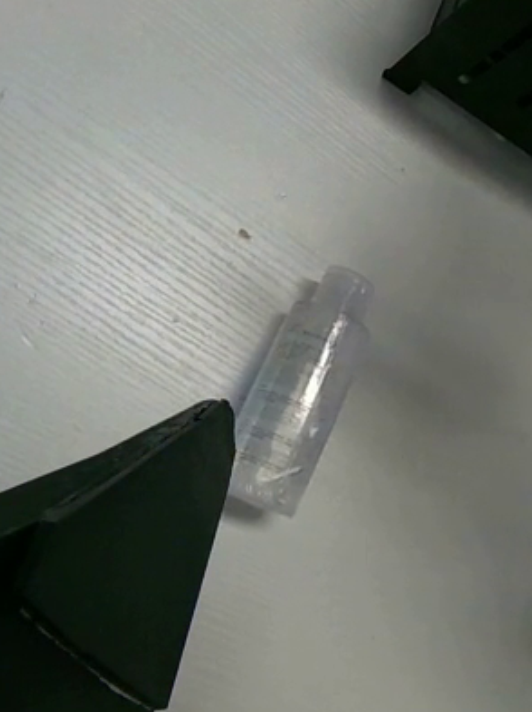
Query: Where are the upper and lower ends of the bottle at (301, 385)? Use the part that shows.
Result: (349, 270) and (251, 504)
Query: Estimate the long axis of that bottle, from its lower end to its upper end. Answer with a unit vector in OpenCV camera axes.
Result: (0.38, -0.89, 0.24)
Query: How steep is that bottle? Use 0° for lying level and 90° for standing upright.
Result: 2°.
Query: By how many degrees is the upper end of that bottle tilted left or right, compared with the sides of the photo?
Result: Right by 23°.
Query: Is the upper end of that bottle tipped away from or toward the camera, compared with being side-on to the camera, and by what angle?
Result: Away by 14°.
